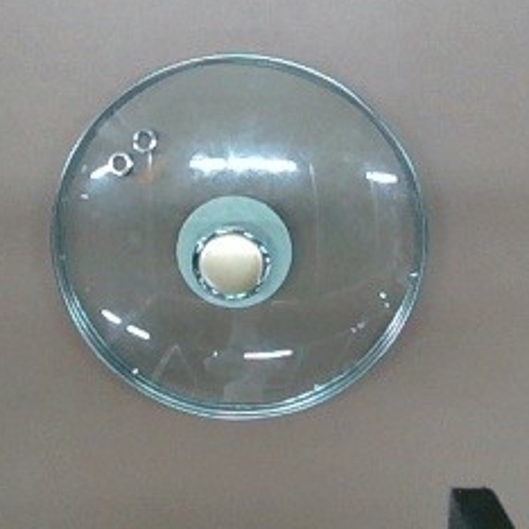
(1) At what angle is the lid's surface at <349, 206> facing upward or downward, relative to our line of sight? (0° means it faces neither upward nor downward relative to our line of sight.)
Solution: 11 deg down
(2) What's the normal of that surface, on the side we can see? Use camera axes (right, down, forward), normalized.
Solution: x=-0.01, y=0.26, z=-0.97
